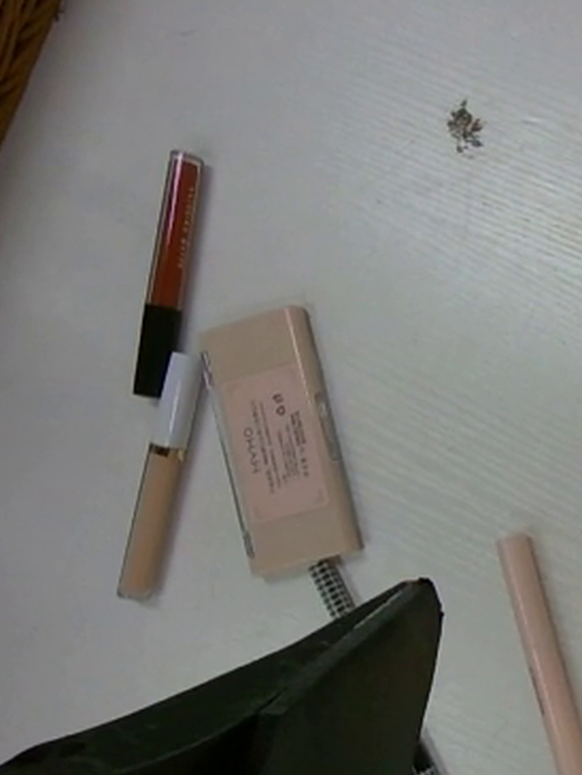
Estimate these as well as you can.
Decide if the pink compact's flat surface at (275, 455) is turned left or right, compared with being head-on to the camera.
Left

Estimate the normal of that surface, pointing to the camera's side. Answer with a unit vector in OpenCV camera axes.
(-0.49, -0.13, -0.86)

